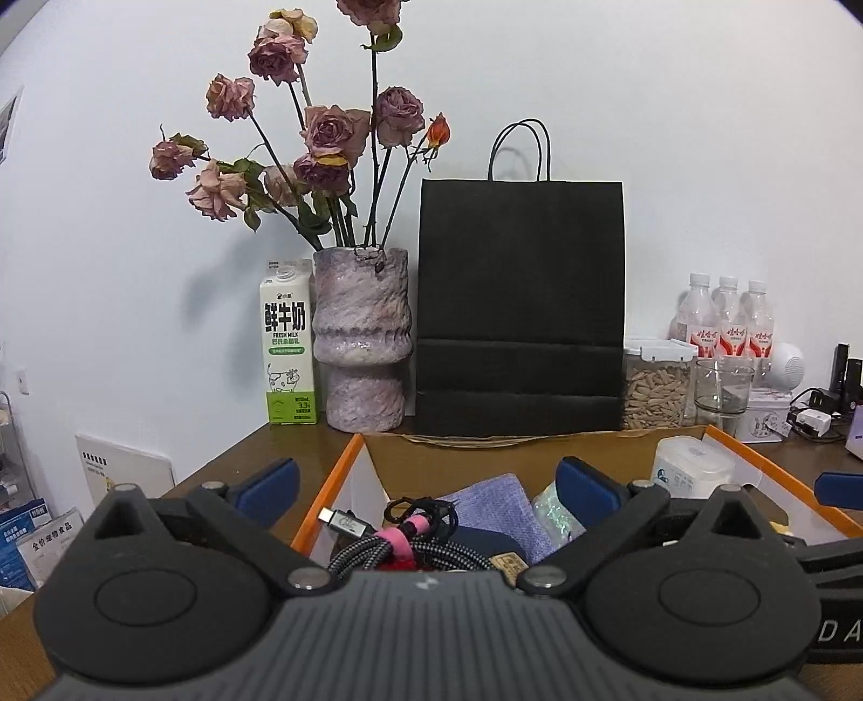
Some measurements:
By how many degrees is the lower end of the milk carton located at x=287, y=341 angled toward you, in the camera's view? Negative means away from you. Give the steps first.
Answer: Ends: lower x=293, y=424; upper x=285, y=259
Axis, upper to lower (right, down, forward): (0.00, 0.99, 0.13)
Result: -6
